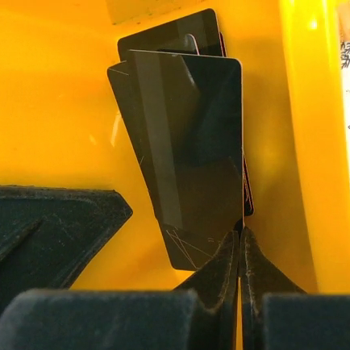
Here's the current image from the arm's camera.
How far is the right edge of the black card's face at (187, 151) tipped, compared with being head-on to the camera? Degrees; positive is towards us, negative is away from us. 31
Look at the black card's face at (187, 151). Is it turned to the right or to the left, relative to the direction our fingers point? Left
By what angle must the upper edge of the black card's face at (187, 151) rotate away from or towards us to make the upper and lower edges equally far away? Turn it away from us by 20°
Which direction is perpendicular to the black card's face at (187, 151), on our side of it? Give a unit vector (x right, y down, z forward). x=-0.52, y=0.36, z=-0.77
